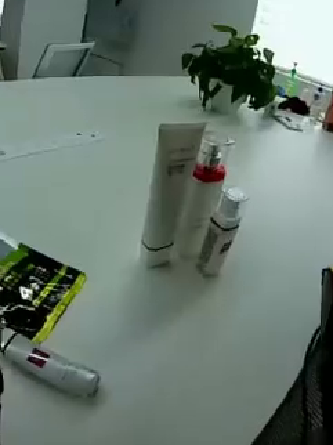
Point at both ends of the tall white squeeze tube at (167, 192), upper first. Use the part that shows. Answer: (184, 119) and (150, 266)
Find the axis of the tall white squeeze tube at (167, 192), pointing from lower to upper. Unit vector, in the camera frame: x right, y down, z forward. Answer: [0.20, -0.78, -0.59]
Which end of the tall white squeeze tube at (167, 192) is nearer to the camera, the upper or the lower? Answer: upper
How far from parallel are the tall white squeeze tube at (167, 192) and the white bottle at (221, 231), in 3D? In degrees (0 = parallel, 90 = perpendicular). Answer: 2°
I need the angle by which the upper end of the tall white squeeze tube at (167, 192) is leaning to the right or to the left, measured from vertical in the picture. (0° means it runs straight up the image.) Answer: 13° right
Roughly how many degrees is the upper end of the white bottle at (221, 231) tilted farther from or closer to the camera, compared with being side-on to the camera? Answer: 34° closer
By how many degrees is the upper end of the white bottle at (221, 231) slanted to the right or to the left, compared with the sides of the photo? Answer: 20° right
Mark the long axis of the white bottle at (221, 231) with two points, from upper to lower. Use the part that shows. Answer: (237, 187) and (204, 275)
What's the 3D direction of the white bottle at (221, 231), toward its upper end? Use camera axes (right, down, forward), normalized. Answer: [0.20, -0.80, -0.56]
